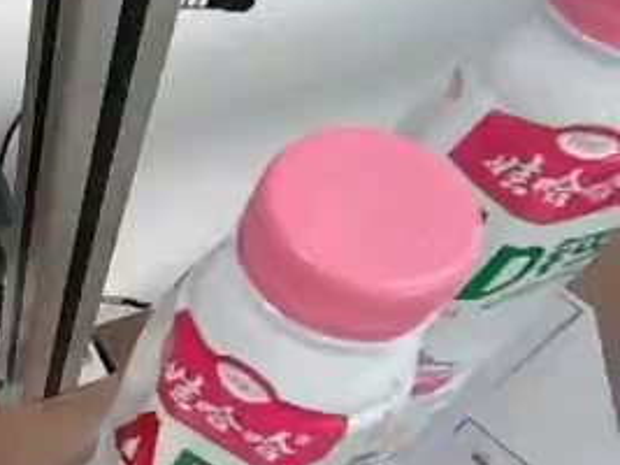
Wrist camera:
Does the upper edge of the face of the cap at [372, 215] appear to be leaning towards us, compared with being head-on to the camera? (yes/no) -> no
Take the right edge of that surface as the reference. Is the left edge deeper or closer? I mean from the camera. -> closer
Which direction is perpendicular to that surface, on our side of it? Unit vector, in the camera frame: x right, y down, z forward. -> x=0.31, y=-0.53, z=-0.79
